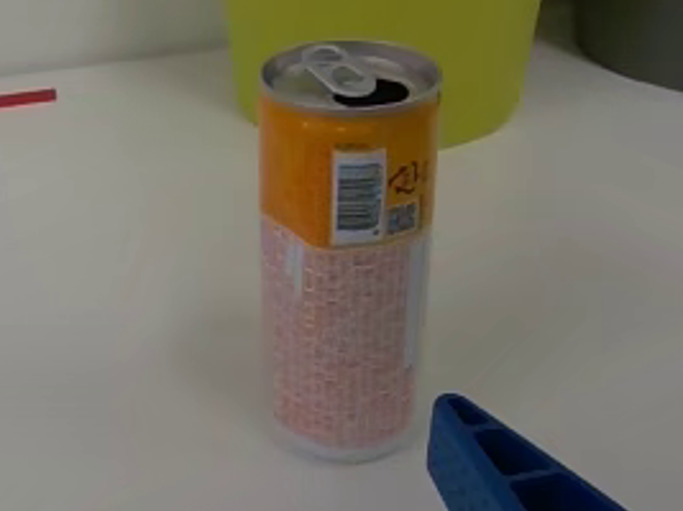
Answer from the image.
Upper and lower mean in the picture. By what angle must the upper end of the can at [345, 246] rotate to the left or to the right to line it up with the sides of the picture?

0 degrees

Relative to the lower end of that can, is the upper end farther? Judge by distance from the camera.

nope

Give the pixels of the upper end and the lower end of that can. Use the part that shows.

[346, 41] and [344, 459]

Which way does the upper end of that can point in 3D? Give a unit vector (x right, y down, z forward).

[0.01, -0.85, -0.52]

